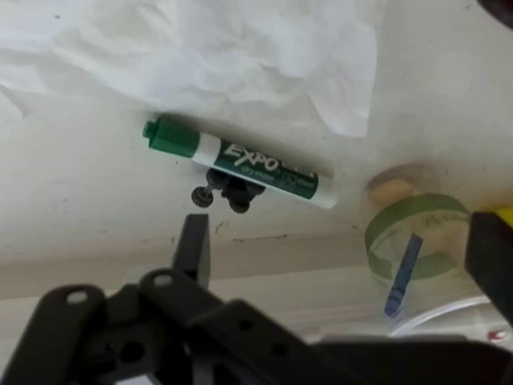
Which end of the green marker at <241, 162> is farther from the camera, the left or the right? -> Right
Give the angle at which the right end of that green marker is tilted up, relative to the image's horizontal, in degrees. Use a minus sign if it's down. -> -20
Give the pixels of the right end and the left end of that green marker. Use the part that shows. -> <337, 197> and <144, 125>
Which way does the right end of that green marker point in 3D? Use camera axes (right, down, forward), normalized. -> [0.87, 0.30, 0.39]
